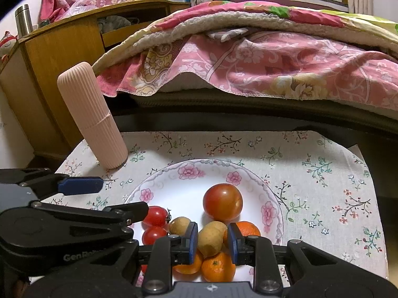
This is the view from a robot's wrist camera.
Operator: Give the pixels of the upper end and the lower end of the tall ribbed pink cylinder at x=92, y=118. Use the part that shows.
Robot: x=69, y=68 and x=119, y=166
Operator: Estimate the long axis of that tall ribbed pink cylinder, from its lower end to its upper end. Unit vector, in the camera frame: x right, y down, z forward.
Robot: (-0.16, -0.75, -0.64)
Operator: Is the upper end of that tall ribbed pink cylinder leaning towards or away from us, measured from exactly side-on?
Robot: towards us
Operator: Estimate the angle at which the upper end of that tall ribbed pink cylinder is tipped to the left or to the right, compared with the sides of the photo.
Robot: to the left by 27 deg
